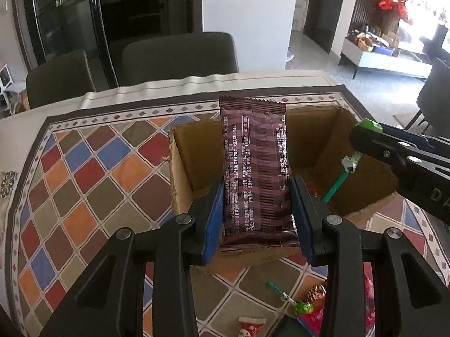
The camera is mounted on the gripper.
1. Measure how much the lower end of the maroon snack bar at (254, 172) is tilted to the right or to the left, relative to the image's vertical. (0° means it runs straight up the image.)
3 deg to the right.
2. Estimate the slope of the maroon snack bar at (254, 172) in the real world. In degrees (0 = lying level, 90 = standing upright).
21 deg.
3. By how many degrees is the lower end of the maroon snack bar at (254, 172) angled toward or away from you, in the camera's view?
14 deg toward me.
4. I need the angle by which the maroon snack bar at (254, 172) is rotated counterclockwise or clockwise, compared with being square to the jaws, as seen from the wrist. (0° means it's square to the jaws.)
4 deg counterclockwise.
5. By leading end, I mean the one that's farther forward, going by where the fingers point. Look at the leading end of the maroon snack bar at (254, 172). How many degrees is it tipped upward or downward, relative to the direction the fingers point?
50 deg upward.
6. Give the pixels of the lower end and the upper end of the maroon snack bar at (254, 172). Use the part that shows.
(259, 250) and (250, 93)
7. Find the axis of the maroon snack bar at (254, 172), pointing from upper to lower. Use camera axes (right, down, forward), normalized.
x=0.01, y=0.97, z=-0.24
